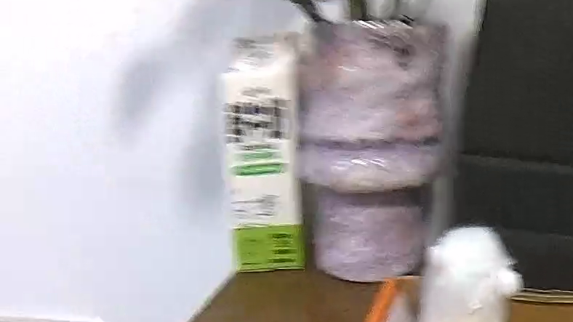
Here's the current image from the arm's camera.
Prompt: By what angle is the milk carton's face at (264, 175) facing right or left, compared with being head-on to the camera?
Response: 16° left.

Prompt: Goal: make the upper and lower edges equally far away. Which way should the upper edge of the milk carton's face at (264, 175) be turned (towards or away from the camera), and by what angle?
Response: Turn it 17° away from the camera.

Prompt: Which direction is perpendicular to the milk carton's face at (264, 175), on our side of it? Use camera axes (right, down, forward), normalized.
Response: x=-0.24, y=0.25, z=-0.94

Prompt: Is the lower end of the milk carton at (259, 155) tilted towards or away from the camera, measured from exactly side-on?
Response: Away.

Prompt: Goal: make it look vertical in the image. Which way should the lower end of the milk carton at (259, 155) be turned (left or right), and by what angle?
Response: Turn it 3° left.

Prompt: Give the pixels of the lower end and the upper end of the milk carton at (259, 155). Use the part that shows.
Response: (269, 273) and (259, 36)

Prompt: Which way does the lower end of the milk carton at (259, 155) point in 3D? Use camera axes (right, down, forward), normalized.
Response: x=0.08, y=0.97, z=0.22

